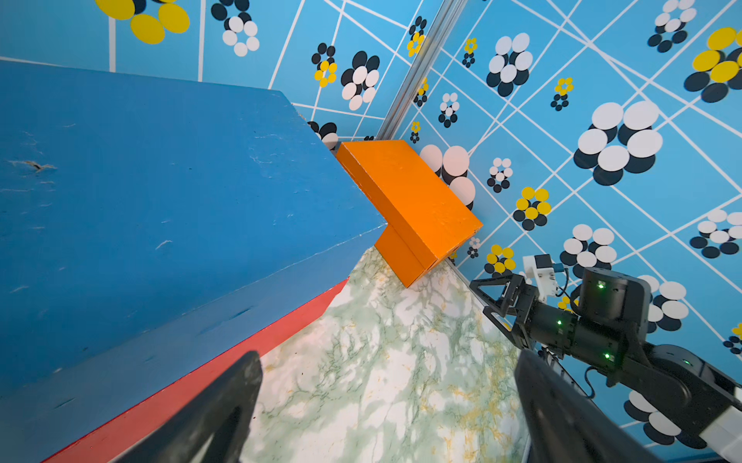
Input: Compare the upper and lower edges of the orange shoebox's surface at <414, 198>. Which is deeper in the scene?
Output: The upper edge
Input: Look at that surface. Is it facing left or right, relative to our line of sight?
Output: Right
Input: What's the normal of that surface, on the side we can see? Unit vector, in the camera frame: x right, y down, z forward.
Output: [0.44, -0.61, -0.66]
